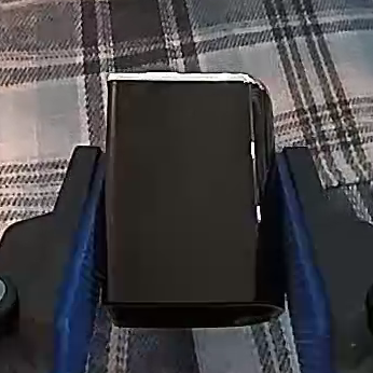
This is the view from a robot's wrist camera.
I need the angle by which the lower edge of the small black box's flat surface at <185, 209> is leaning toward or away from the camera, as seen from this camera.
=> Toward by 10 degrees.
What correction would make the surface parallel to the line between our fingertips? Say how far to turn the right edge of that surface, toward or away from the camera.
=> Turn it toward the camera by 1 degree.
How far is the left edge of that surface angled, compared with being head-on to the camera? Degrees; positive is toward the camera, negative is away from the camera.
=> 2
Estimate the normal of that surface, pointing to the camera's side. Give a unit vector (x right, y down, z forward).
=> (0.03, -0.21, -0.98)
